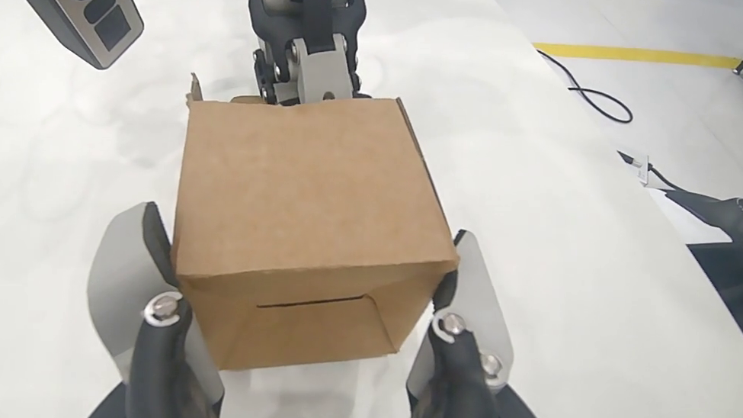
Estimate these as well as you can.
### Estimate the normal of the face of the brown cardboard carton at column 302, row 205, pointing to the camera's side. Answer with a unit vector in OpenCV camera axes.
[0.18, -0.59, -0.79]

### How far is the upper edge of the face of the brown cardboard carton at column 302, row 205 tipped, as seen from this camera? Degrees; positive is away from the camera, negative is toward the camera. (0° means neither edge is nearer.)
37

